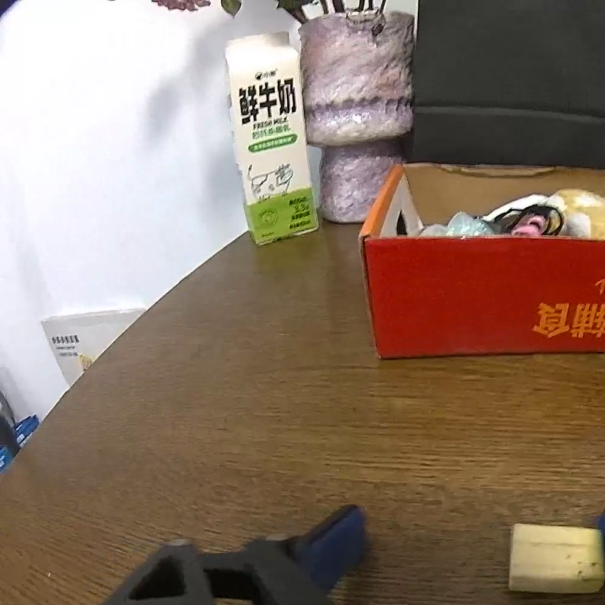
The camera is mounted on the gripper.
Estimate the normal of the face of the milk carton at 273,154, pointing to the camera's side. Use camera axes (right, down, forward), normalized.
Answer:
(0.24, 0.35, -0.90)
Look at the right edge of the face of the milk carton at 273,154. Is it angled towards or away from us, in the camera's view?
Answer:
Away from us.
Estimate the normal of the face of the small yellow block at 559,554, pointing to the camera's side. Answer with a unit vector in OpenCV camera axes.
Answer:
(-0.22, -0.87, -0.44)
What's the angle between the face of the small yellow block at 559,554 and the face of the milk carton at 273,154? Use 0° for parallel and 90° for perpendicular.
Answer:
87 degrees.
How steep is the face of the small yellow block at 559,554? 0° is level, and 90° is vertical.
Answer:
3 degrees.
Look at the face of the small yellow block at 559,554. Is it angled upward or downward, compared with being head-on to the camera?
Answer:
Upward.
